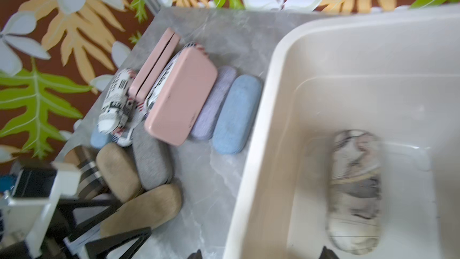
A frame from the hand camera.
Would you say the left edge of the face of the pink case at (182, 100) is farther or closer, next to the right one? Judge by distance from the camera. closer
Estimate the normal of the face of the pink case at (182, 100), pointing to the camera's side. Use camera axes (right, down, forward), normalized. (0.62, 0.21, -0.76)
